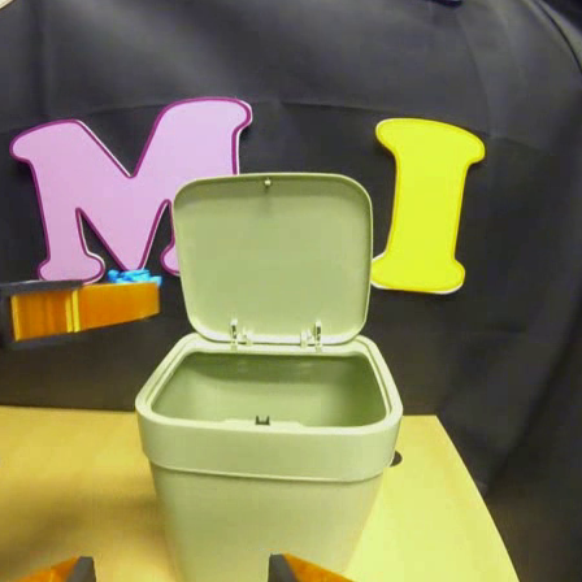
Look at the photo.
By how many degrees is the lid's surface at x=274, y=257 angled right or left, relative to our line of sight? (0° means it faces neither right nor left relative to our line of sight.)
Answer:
Left by 6 degrees
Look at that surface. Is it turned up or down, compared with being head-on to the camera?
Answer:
Down
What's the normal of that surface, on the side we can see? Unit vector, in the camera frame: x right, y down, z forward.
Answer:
[-0.06, 0.33, -0.94]
